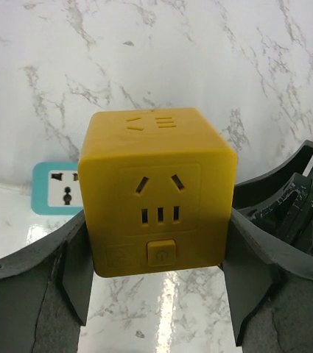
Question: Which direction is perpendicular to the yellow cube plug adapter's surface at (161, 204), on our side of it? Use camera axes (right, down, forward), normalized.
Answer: [0.11, 0.41, -0.91]

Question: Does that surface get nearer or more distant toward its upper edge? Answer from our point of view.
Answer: nearer

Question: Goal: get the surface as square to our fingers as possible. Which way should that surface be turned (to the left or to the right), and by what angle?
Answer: turn it to the left by 9 deg

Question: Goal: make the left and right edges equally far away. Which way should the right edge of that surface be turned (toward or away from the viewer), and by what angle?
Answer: turn it toward the viewer by 8 deg

